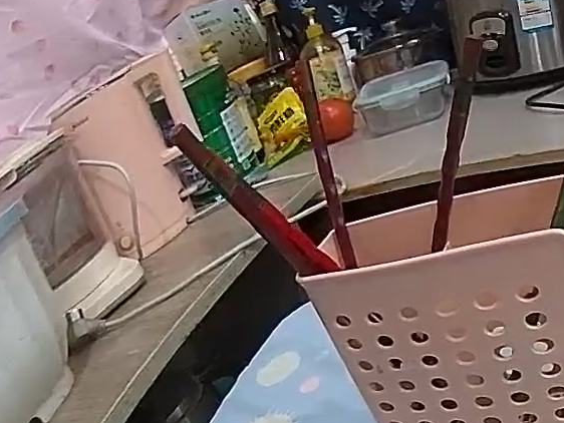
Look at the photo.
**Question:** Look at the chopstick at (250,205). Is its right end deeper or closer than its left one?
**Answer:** Deeper.

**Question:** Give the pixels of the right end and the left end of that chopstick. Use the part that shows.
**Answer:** (330,279) and (174,130)

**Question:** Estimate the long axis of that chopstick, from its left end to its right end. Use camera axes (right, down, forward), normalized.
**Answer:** x=0.66, y=0.62, z=0.43

